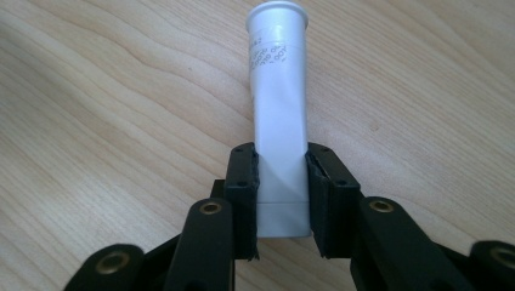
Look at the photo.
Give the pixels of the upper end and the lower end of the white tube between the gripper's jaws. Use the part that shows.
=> column 274, row 1 and column 285, row 237
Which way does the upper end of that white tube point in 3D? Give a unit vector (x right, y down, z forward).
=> x=-0.04, y=-1.00, z=0.07
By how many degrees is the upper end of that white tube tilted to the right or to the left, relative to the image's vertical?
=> 3 degrees left
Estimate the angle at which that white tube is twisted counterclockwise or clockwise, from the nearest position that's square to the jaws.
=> 3 degrees CCW
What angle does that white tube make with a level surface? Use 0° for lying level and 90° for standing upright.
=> 11 degrees
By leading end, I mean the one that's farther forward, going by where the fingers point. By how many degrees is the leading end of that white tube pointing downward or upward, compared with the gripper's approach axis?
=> 68 degrees up
